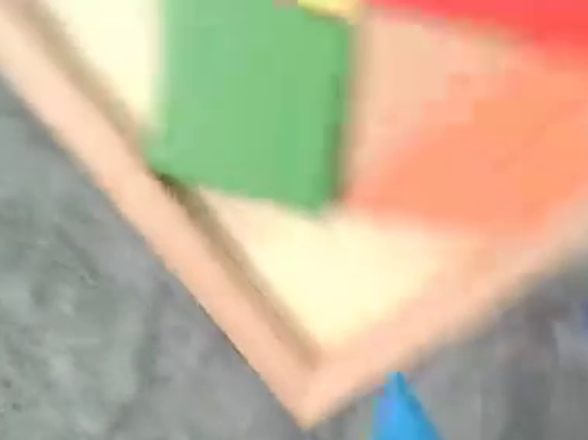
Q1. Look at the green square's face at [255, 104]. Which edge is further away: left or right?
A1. The left edge.

